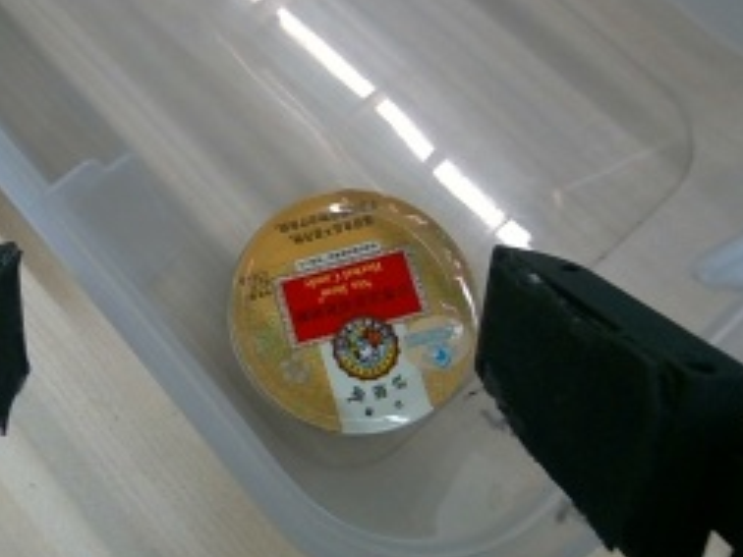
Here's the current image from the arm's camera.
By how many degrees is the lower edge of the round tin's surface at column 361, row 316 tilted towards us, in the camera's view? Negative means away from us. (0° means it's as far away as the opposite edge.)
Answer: 6
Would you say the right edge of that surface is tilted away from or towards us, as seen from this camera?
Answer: Away from us.
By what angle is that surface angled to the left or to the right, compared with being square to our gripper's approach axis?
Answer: 6° to the left.
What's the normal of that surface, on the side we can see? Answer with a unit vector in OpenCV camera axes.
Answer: x=0.17, y=-0.16, z=-0.97
